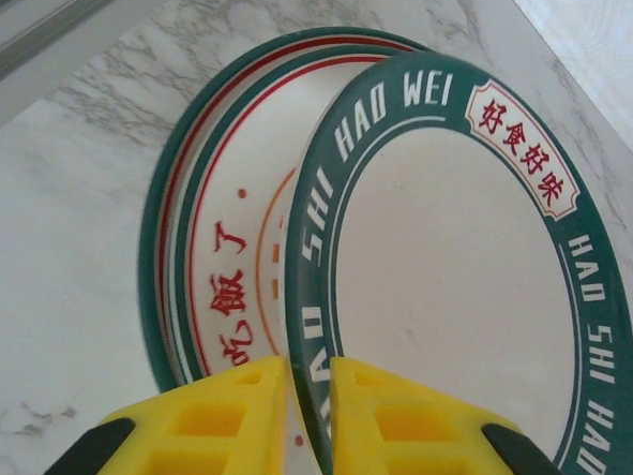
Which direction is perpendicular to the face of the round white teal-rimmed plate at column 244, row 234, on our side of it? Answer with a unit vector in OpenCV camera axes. x=0.50, y=-0.19, z=-0.84
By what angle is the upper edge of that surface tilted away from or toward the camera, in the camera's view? away by 12°
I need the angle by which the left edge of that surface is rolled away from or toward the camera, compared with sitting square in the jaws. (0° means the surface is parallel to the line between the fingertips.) toward by 30°
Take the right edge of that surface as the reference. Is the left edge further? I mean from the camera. no
